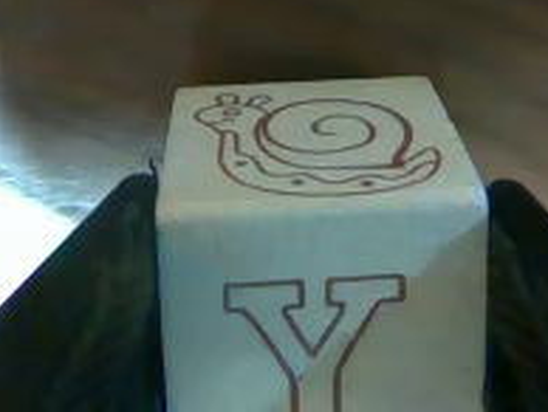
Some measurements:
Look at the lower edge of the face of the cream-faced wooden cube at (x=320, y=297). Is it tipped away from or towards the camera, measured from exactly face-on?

away

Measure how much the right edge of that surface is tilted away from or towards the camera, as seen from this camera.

away by 3 degrees

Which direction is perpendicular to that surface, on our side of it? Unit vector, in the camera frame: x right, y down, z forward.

[0.00, 0.43, -0.90]

